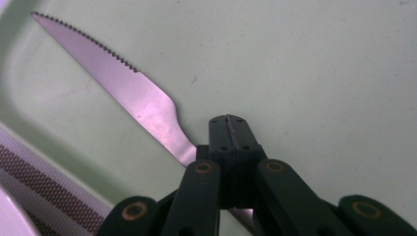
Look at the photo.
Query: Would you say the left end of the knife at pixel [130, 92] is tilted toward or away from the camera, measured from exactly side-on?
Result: Away.
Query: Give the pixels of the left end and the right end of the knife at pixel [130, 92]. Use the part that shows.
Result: [40, 6] and [197, 155]
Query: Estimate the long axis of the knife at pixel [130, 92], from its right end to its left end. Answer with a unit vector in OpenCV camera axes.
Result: x=-0.73, y=-0.67, z=0.10
